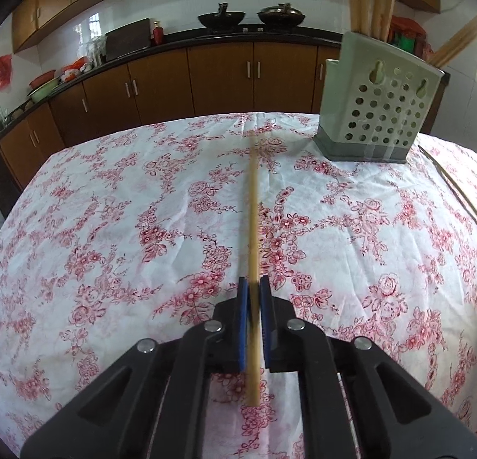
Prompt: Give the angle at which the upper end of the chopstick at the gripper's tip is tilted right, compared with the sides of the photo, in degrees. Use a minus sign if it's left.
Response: 0

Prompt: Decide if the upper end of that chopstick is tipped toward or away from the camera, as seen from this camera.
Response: Away from the camera.

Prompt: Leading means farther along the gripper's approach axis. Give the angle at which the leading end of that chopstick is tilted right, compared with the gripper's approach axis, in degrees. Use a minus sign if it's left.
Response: 0

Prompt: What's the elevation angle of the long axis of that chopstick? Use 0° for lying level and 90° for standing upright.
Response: 1 deg.

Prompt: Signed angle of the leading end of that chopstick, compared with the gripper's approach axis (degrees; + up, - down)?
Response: 35

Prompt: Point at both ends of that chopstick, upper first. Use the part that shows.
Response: [253, 134] and [254, 406]

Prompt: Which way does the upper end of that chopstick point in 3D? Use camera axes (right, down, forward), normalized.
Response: x=0.04, y=-0.77, z=0.64

